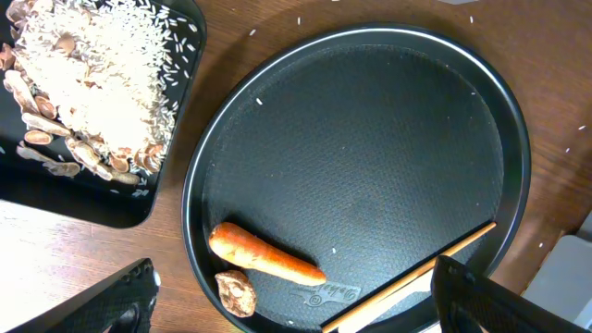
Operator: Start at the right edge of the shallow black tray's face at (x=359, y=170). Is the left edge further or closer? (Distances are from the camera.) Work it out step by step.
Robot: Normal (right, down, forward): x=0.16, y=0.31, z=-0.94
Result: Closer.
